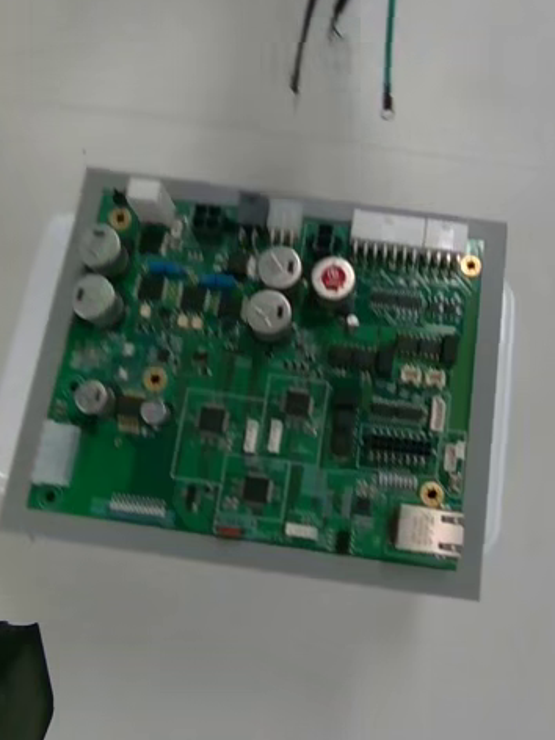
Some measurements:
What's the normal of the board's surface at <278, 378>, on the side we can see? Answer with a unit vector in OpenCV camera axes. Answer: x=-0.08, y=-0.19, z=-0.98
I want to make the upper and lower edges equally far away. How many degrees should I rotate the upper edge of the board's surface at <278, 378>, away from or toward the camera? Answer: turn it toward the camera by 10 degrees
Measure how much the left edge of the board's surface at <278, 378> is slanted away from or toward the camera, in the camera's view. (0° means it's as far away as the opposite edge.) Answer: away from the camera by 4 degrees
